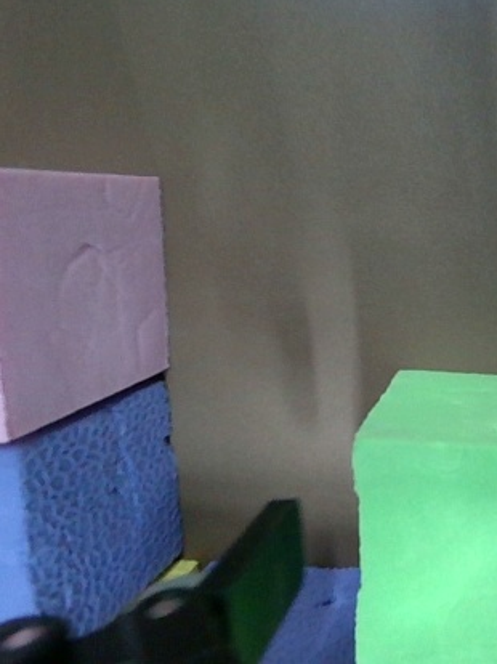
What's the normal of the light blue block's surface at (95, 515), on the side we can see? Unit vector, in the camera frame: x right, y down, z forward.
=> (0.90, -0.02, -0.43)
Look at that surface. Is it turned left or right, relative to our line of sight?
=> right
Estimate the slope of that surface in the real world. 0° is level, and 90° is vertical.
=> 89°
